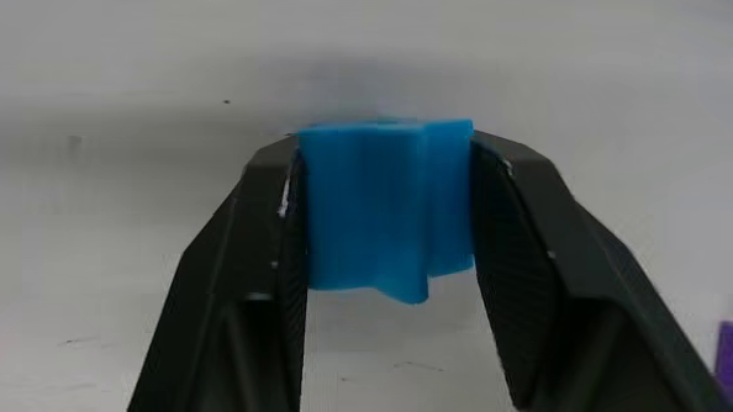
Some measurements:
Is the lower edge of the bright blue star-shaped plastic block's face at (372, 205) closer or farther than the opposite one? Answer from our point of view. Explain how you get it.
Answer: Normal (right, down, forward): (-0.15, 0.23, -0.96)
Result: farther
